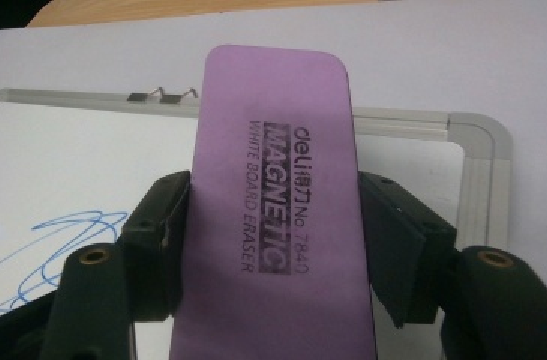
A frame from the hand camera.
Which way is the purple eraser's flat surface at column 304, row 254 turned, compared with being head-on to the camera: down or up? up
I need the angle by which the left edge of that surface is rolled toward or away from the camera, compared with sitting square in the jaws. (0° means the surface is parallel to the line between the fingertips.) away from the camera by 5°
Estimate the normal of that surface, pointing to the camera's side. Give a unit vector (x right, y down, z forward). [0.02, -0.37, -0.93]
